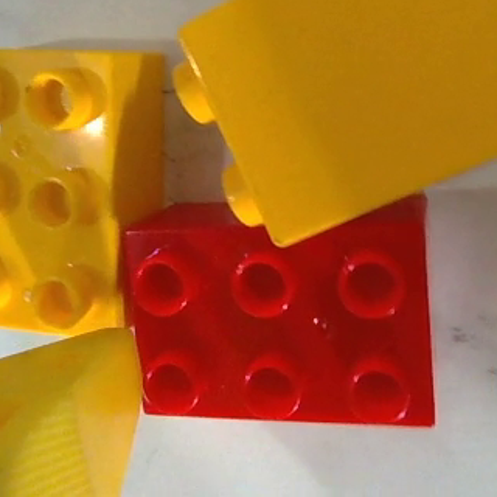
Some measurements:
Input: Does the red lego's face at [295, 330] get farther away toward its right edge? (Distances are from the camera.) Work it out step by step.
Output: Normal (right, down, forward): x=-0.30, y=0.32, z=-0.90
Result: No
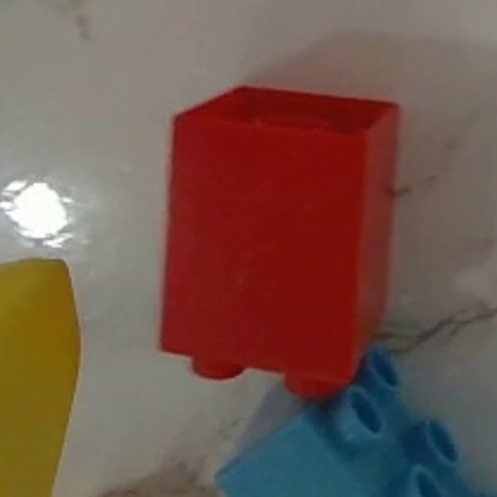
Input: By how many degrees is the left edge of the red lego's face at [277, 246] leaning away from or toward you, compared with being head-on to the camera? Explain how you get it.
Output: Normal (right, down, forward): x=-0.30, y=0.28, z=-0.91
Result: 16° away
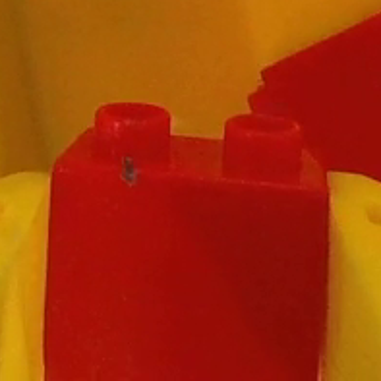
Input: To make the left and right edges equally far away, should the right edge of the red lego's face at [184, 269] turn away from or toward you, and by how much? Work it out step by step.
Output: Normal (right, down, forward): x=-0.06, y=0.35, z=-0.94
Result: Turn it 5° away from me
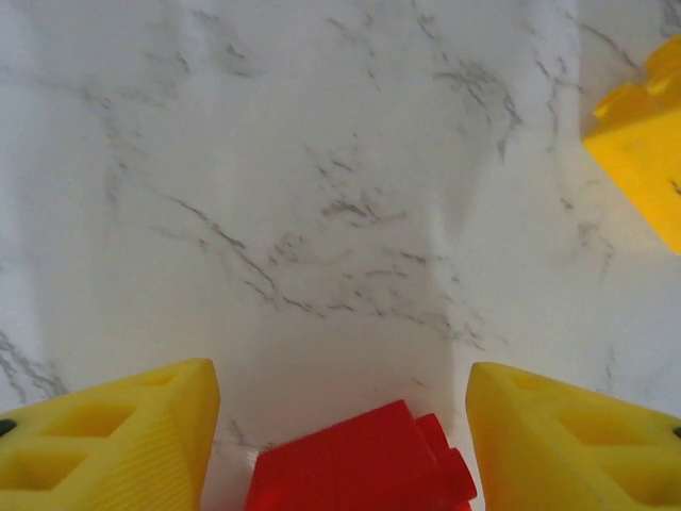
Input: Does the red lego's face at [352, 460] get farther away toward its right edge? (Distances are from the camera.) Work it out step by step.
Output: Normal (right, down, forward): x=-0.32, y=-0.94, z=-0.10
Result: No
